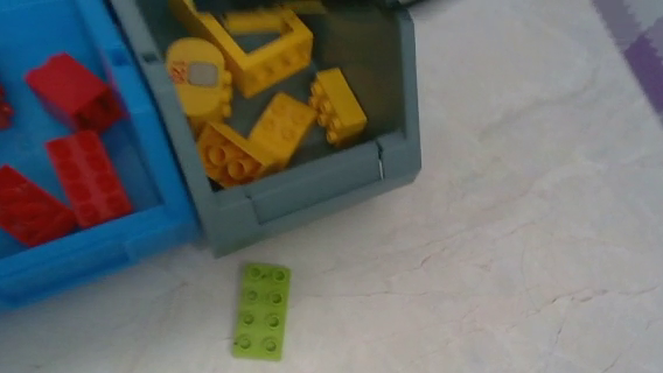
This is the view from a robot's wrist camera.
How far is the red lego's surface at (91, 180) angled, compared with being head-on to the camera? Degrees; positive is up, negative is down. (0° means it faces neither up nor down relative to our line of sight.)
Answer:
27
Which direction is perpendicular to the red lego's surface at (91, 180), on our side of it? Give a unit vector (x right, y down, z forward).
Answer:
(0.19, -0.44, -0.88)
